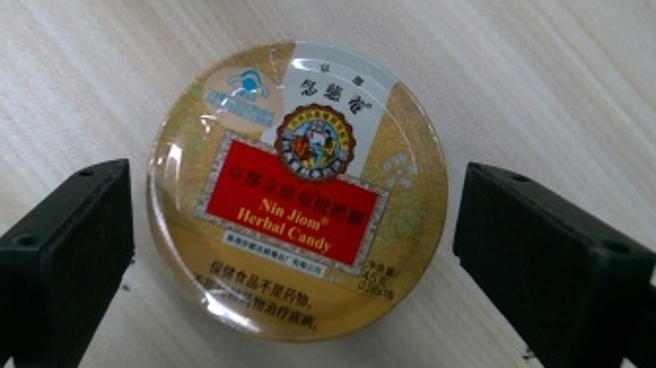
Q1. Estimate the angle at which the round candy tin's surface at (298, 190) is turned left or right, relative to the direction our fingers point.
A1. 2 degrees right

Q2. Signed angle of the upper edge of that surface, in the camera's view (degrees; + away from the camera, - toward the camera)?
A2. -4

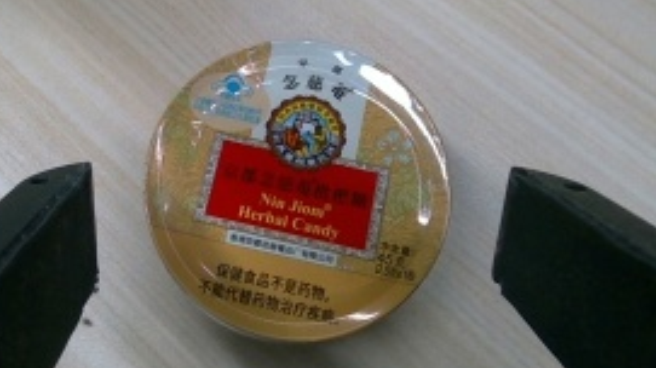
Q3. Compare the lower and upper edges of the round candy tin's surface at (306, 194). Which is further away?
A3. Upper

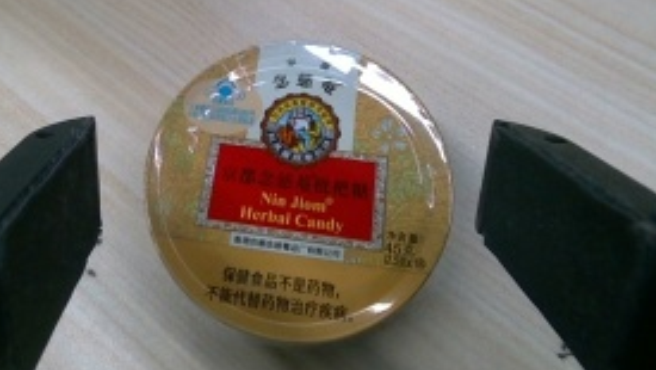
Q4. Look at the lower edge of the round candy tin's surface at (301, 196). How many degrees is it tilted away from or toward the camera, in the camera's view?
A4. 12 degrees toward

